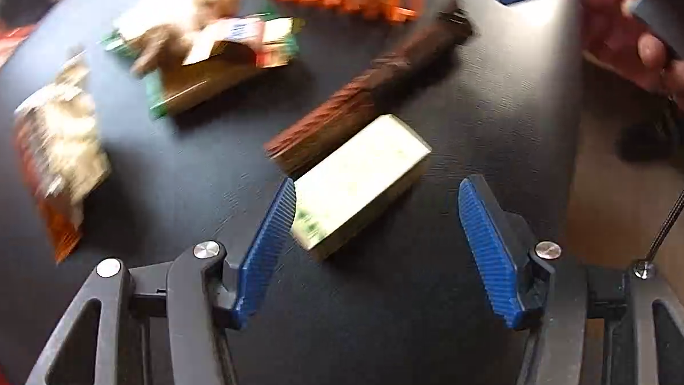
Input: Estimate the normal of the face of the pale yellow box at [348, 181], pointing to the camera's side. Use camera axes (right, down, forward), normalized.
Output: [-0.07, -0.31, -0.95]
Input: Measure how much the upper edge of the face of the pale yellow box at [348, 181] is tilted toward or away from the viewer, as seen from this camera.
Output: 20 degrees away
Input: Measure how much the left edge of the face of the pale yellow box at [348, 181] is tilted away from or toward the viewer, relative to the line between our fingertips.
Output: 0 degrees
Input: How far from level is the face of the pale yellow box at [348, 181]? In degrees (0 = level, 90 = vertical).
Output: 2 degrees
